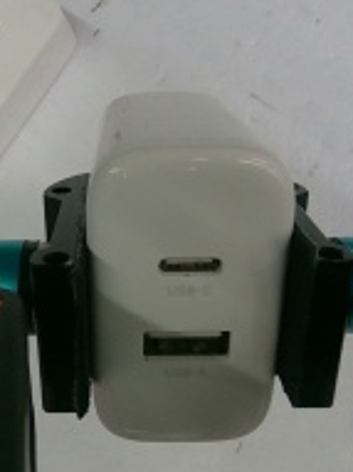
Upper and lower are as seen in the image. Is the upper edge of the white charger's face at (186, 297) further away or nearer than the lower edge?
Nearer
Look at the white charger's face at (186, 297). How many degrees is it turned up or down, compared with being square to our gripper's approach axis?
0 deg
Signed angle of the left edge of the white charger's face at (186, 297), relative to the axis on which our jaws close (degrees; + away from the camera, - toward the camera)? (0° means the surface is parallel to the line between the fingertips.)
0
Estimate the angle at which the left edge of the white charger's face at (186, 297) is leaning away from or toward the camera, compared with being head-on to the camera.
8 deg toward
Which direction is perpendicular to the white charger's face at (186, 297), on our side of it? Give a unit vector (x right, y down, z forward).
(0.11, 0.34, -0.93)
